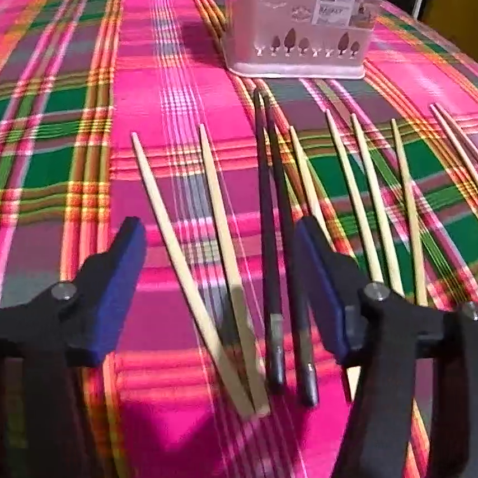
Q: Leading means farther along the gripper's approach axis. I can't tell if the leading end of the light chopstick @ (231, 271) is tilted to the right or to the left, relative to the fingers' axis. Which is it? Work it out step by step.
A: Ends: upper (200, 124); lower (264, 415)
Axis, lower to upper (right, down, forward): (-0.20, -0.83, 0.51)
Fingers: (-0.07, -0.54, 0.84)
Result: To the left.
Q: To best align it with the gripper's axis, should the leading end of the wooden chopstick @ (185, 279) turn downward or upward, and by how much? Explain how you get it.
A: Ends: upper (132, 132); lower (249, 418)
Axis, lower to upper (right, down, forward): (-0.41, -0.79, 0.46)
Fingers: (-0.07, -0.54, 0.84)
Result: Turn it 26 deg downward.
